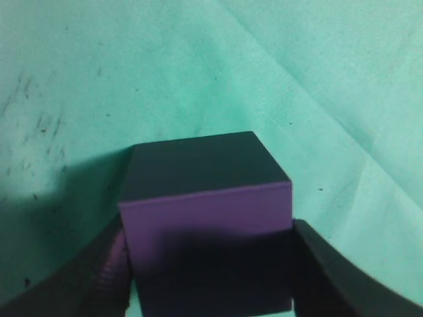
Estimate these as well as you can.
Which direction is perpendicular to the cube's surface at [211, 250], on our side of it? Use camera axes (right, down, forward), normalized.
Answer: x=0.10, y=0.36, z=-0.93
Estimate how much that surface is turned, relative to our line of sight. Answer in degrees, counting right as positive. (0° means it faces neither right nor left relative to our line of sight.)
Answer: 7
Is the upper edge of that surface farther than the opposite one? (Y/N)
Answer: N
